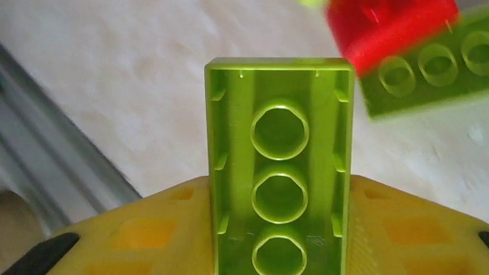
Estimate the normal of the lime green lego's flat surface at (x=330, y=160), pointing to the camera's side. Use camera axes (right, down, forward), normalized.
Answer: x=-0.16, y=0.28, z=-0.95
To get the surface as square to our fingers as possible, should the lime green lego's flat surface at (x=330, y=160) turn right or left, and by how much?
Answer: turn it 5° right
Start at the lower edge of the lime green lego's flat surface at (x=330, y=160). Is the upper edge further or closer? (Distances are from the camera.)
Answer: closer
